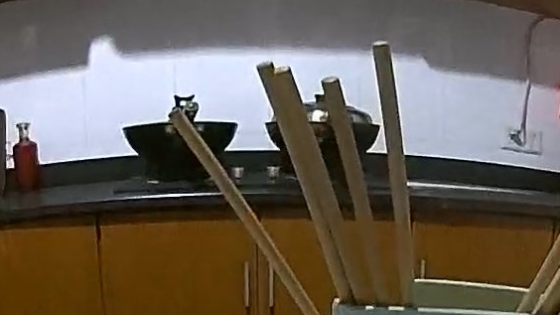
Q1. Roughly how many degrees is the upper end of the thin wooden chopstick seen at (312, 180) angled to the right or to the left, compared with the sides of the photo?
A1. 18 deg left

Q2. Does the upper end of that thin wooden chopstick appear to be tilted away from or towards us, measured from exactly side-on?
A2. towards

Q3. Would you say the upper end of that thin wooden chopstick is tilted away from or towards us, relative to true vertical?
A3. towards

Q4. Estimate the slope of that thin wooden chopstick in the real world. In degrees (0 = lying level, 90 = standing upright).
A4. 62 deg

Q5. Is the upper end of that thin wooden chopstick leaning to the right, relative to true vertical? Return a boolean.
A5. false

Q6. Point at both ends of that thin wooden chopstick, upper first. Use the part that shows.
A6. (271, 60) and (348, 303)

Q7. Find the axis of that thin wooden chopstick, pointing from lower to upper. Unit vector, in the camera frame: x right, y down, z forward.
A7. (-0.29, -0.89, -0.36)

